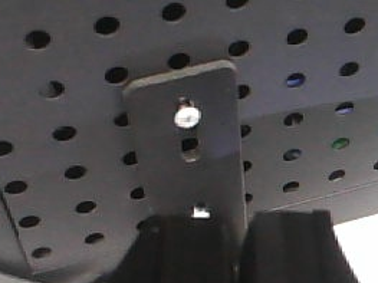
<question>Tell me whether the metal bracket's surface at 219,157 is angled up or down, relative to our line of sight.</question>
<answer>Down</answer>
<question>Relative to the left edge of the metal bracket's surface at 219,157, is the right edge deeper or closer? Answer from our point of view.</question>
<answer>Deeper</answer>
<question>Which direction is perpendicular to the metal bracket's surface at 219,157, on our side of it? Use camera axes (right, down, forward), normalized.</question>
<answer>[0.22, 0.71, -0.67]</answer>
